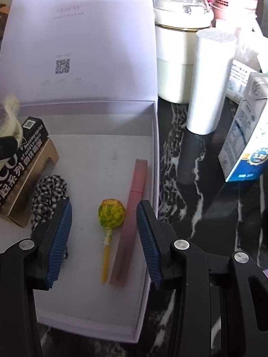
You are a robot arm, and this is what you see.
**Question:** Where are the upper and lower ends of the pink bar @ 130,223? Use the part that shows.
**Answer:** 141,159 and 116,286

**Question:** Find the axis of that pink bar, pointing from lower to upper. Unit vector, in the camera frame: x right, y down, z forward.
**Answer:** x=0.15, y=-0.89, z=0.43

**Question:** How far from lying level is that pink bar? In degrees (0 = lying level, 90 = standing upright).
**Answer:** 5°

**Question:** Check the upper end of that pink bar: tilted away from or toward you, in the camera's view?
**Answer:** away

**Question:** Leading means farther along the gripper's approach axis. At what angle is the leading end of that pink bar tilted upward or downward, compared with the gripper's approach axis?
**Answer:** up by 43°

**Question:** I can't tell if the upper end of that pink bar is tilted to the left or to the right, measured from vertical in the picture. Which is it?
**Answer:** right

